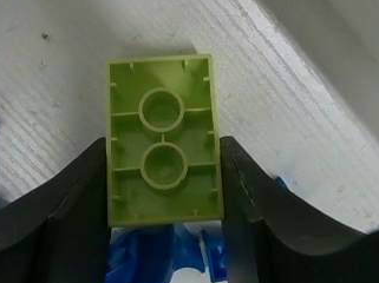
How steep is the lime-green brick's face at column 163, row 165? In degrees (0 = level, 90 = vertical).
26 degrees
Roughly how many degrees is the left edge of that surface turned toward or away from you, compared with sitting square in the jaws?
2 degrees toward me
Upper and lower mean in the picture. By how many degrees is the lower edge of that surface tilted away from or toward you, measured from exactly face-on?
1 degree toward me
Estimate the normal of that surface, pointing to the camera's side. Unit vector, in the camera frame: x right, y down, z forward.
[0.03, -0.07, -1.00]
